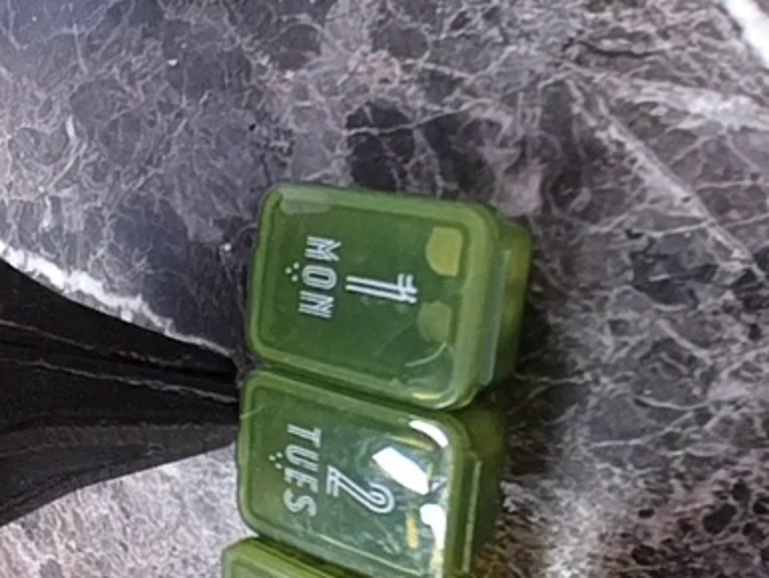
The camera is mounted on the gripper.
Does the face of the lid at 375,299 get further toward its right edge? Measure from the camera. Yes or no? No
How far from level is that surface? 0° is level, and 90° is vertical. 0°
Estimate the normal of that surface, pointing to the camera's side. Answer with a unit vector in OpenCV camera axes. x=-0.52, y=0.00, z=-0.85
